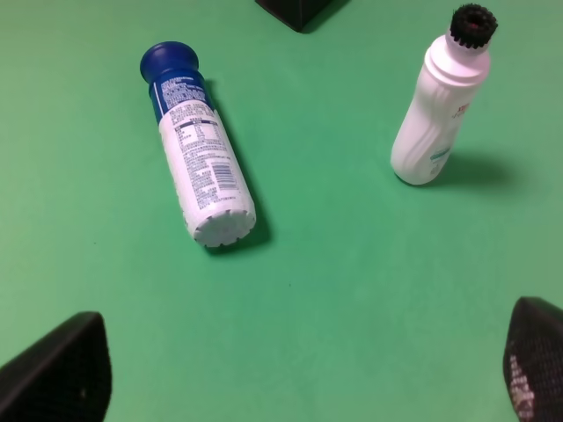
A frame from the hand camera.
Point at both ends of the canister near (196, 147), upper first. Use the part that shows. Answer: (161, 42) and (230, 244)
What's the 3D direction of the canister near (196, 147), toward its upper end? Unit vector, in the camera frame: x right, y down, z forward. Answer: x=-0.33, y=-0.82, z=0.47
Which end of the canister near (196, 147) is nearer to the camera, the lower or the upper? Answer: lower
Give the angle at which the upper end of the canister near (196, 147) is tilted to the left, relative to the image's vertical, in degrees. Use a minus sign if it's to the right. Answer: 19
